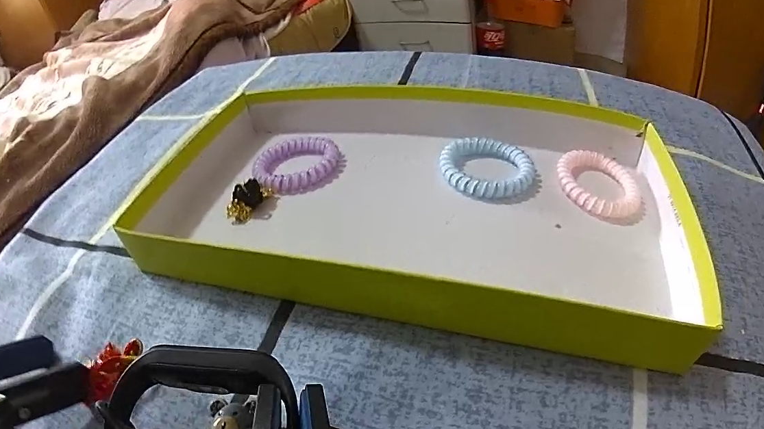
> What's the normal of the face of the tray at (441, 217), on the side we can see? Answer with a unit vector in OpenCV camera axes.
x=-0.09, y=-0.75, z=-0.66
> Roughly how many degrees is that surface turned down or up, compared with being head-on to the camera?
48° up
